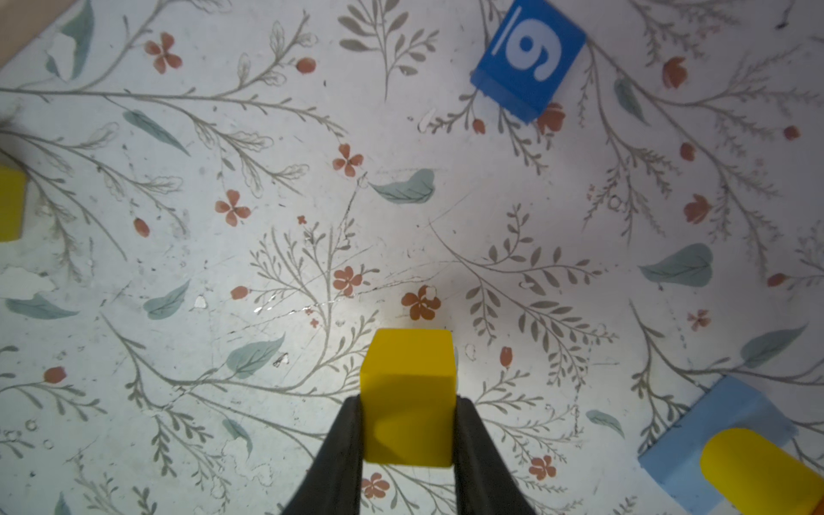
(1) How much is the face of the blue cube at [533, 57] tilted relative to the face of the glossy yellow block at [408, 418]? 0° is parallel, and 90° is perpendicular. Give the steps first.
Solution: Normal (right, down, forward): x=0.00, y=0.20, z=-0.98
Other normal: x=-0.04, y=0.14, z=-0.99
Result: 4 deg
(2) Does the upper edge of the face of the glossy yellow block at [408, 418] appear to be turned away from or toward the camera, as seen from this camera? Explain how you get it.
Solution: Normal (right, down, forward): x=-0.04, y=0.14, z=-0.99
Result: Toward
